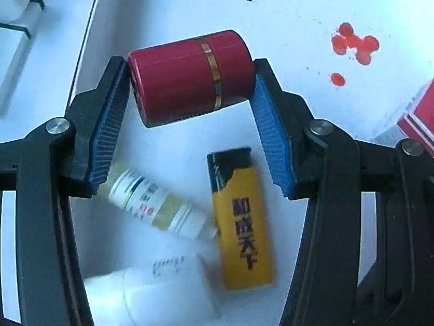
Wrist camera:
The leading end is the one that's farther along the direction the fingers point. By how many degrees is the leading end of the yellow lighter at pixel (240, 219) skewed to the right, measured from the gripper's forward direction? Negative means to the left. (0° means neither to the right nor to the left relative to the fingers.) -4
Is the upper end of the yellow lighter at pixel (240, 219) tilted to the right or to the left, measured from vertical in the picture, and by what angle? To the left by 6°
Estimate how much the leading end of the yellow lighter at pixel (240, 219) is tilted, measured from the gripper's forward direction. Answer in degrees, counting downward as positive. -33
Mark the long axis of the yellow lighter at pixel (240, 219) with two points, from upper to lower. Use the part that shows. (231, 149) and (247, 288)
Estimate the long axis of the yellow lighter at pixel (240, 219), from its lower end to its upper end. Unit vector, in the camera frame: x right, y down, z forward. x=-0.11, y=-0.98, z=0.19
